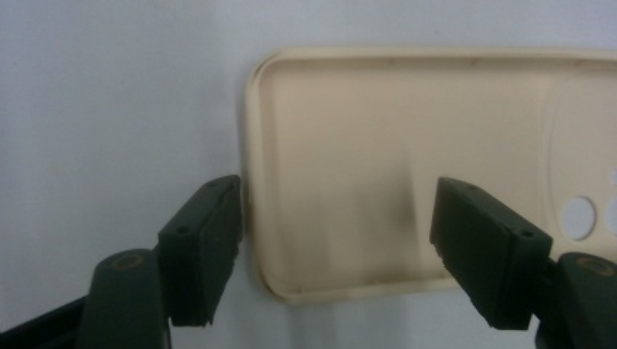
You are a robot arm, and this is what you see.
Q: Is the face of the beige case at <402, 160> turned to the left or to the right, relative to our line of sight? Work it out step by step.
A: Normal (right, down, forward): [0.15, 0.05, -0.99]
Result: Right
